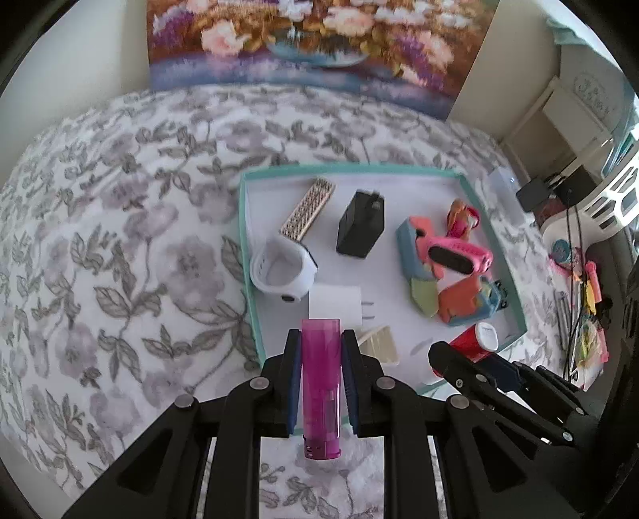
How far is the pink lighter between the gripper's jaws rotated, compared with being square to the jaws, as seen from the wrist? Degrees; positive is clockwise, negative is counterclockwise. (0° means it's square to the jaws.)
-2
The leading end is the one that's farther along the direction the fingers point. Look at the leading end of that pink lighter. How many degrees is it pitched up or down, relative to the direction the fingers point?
65° up.
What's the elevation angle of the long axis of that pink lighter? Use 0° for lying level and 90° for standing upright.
10°.
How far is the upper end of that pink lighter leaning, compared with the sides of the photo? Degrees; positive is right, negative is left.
-2
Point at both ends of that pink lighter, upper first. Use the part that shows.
<319, 319> and <323, 460>
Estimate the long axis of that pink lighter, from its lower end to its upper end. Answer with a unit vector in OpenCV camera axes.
(-0.03, -0.97, 0.23)
